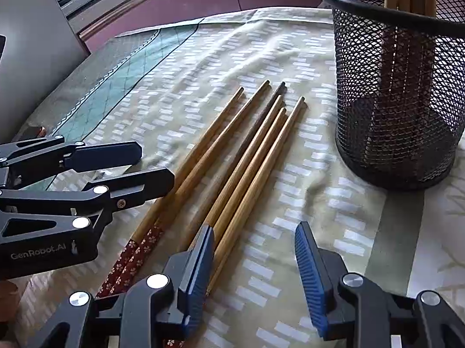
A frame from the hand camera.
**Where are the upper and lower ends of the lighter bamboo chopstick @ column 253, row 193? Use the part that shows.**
column 302, row 97 and column 203, row 289

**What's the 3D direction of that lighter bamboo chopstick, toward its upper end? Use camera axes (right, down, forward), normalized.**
[0.46, -0.78, 0.43]

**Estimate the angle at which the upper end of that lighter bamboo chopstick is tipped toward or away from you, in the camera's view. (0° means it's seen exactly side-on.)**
29 degrees away from me

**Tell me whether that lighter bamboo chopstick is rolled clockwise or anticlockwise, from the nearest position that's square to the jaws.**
clockwise

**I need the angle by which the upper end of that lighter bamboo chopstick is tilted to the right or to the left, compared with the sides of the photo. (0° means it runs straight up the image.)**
27 degrees to the right

